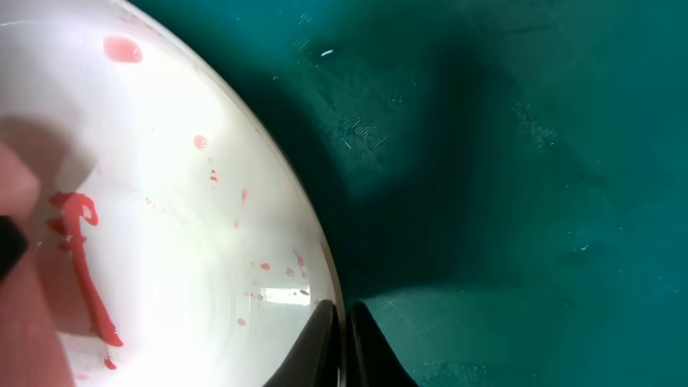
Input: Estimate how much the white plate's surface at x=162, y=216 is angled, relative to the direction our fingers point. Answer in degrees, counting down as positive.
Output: -7
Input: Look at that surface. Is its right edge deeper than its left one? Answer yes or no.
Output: no
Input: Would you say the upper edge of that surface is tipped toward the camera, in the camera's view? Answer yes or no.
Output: yes
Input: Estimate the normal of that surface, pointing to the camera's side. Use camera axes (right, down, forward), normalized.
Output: x=-0.18, y=0.31, z=-0.94
